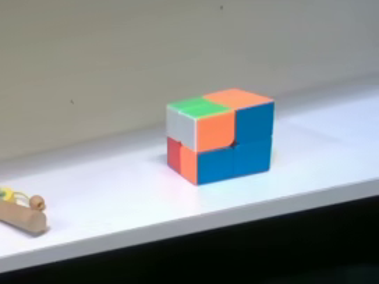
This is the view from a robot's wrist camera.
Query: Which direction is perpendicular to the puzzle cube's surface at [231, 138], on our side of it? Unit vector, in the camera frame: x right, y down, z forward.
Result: (0.40, 0.30, -0.86)
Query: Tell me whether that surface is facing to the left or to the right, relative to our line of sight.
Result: Right.
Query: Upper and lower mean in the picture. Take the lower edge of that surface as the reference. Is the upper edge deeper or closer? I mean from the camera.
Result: Closer.
